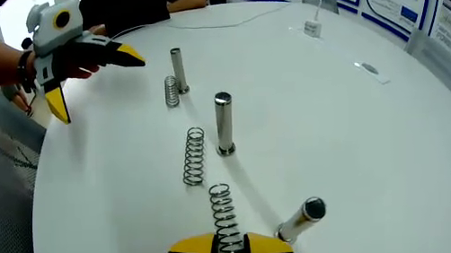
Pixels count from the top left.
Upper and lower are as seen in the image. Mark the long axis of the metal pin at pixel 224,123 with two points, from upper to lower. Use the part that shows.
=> 222,91 and 226,155
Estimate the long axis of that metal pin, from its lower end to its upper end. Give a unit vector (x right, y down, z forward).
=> x=-0.03, y=-0.70, z=-0.71
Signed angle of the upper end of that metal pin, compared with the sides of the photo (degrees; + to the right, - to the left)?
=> -3
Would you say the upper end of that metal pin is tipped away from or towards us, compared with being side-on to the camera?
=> Towards.
